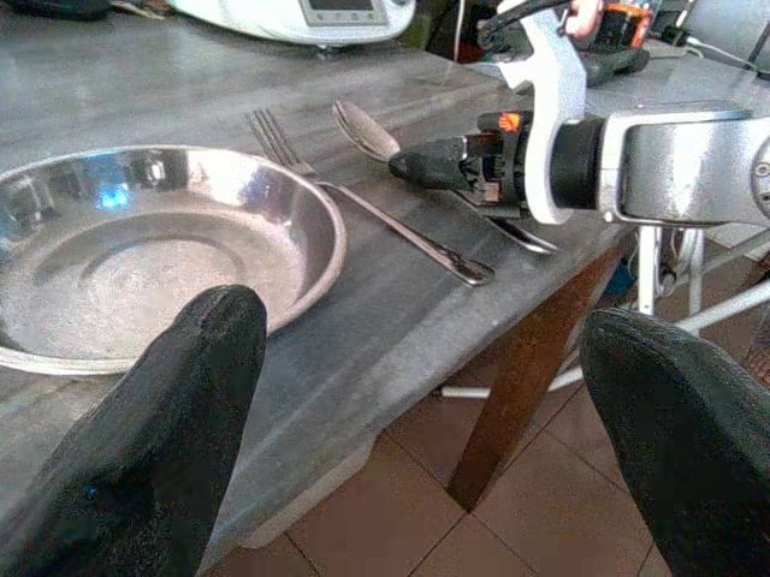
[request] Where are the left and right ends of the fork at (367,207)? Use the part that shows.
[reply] (239,126) and (487,283)
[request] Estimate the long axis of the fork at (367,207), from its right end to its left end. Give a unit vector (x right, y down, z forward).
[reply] (-0.70, -0.52, 0.49)
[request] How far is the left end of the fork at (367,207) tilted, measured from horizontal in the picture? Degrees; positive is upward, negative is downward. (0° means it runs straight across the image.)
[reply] 32
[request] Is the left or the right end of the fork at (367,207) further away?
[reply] left
